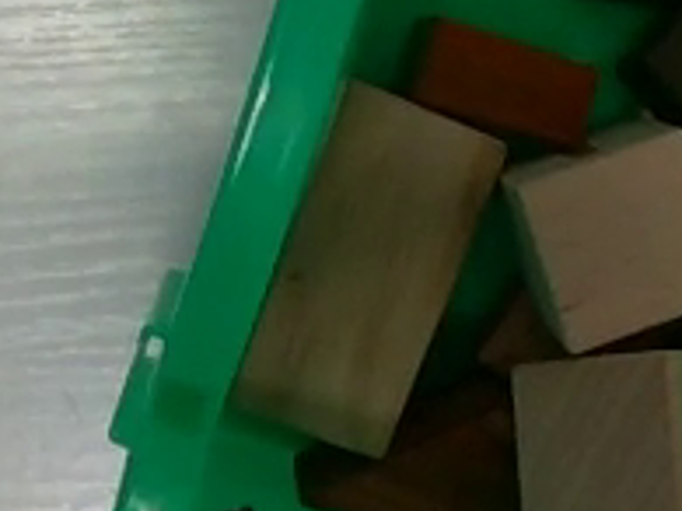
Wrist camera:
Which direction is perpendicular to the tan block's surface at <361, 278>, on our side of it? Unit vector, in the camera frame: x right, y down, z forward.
(0.02, 0.17, -0.99)

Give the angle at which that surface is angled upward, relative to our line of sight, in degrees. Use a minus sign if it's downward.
-11

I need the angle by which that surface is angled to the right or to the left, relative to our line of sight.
Right by 2 degrees

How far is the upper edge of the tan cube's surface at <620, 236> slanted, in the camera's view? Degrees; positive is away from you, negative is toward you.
-7

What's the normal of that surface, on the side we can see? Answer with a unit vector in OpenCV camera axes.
(0.03, 0.13, -0.99)

